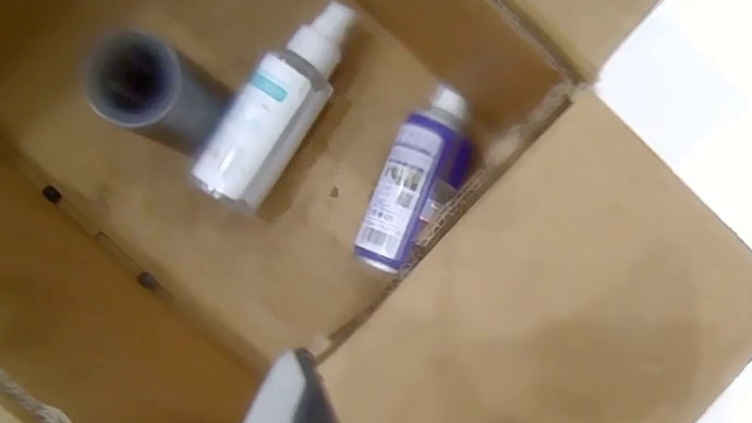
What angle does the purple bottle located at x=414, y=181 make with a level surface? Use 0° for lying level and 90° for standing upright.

6 degrees

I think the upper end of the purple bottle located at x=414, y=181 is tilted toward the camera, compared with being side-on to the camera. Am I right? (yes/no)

no

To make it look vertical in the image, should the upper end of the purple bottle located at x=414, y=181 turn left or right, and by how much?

turn it left by 29 degrees

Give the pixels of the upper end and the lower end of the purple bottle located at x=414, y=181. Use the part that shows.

x=461, y=96 and x=368, y=265

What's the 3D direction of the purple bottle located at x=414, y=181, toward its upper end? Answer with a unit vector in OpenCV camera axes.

(0.48, -0.87, 0.13)

